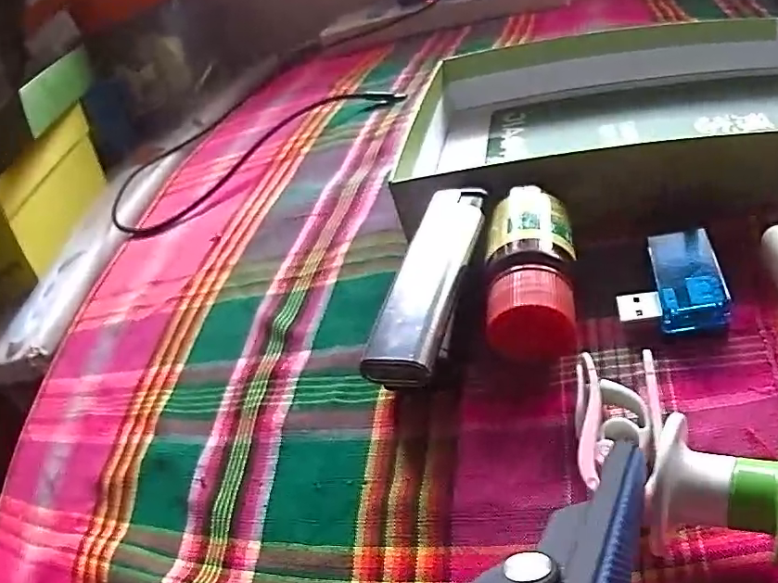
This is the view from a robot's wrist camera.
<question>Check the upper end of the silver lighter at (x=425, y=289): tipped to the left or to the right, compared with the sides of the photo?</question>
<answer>Right.</answer>
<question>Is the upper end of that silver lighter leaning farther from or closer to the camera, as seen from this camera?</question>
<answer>Farther.</answer>
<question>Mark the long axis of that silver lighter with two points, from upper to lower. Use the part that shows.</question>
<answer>(x=465, y=190) and (x=391, y=390)</answer>
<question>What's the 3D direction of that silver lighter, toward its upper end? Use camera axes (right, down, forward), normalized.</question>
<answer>[0.32, -0.72, 0.62]</answer>
